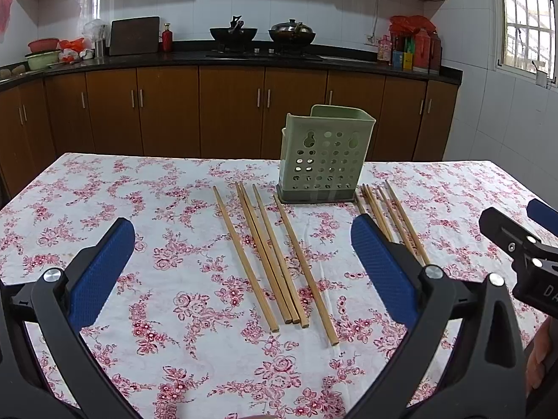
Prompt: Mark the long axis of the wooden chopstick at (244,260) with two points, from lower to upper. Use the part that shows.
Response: (276,332) and (214,186)

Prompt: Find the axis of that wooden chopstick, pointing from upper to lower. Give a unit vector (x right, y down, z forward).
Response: [0.40, 0.57, -0.71]

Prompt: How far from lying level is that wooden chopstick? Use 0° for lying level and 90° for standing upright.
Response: 1 degree

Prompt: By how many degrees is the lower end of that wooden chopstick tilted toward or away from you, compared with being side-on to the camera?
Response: toward by 44 degrees

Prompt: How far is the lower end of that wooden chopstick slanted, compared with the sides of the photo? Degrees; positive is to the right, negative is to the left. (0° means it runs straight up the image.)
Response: 23

